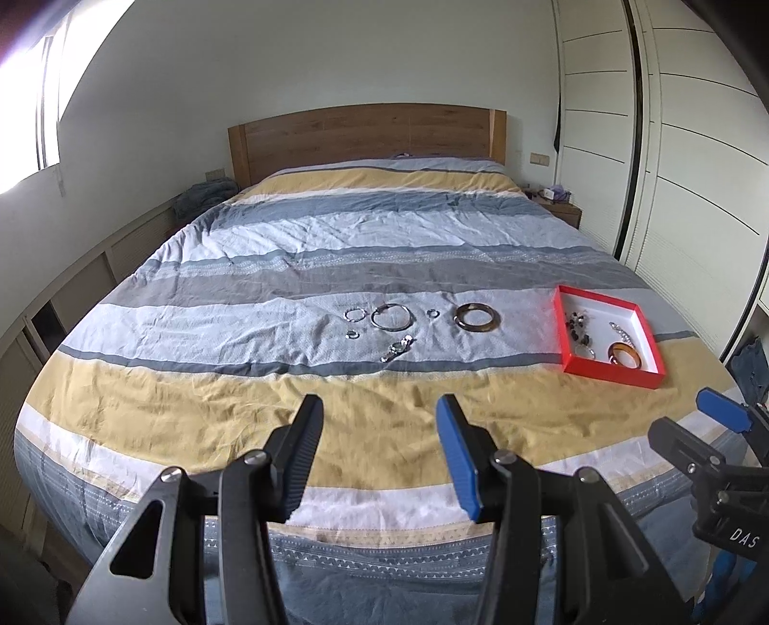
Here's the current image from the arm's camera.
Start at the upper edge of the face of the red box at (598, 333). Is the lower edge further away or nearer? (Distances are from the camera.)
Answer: nearer
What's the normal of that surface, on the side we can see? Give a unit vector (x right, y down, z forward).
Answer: (-0.06, -0.77, -0.63)
